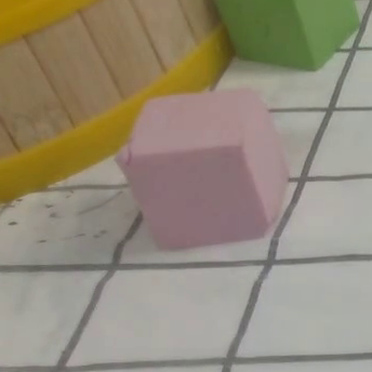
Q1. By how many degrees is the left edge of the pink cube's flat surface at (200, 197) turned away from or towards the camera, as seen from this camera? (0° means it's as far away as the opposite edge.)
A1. away from the camera by 11°

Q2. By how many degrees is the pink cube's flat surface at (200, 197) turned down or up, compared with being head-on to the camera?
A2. down by 39°

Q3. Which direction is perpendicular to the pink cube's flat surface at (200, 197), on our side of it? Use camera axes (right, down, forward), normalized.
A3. (-0.16, 0.61, -0.77)

